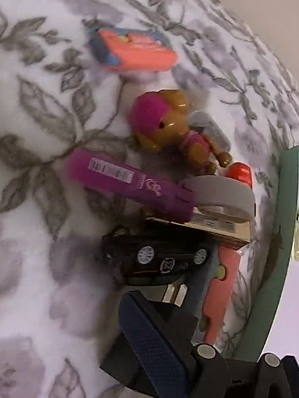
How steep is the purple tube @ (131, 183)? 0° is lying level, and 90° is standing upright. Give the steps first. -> Ends: right (193, 212); left (67, 157)
Axis, left to right (right, down, forward): [0.91, 0.39, 0.12]
Up: [0.55, -0.21, -0.81]
Result: 19 degrees
